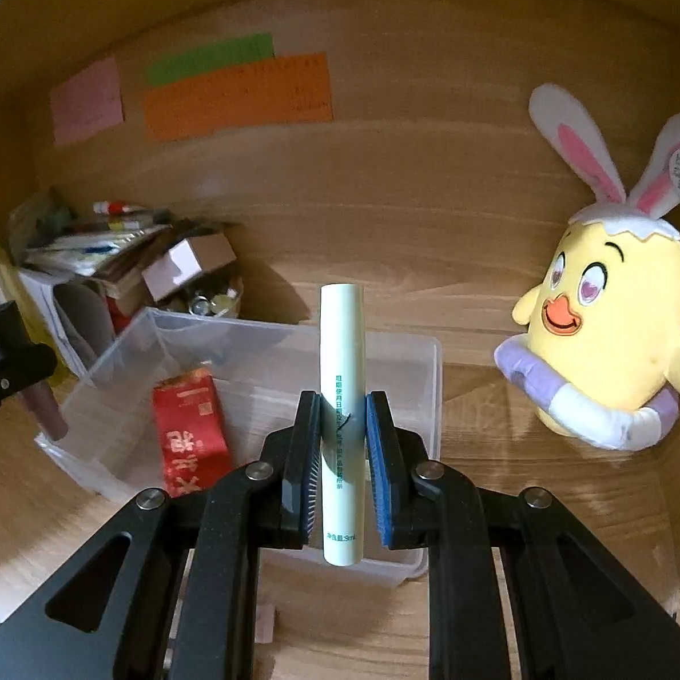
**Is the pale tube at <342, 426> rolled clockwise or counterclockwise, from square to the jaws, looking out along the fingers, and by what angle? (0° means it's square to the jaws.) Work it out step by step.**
Ends: upper <342, 284>; lower <341, 565>
Axis, lower to upper (right, down, forward): [0.00, -1.00, 0.03]
Fingers: [-0.01, -0.32, 0.95]
Result: 0 degrees

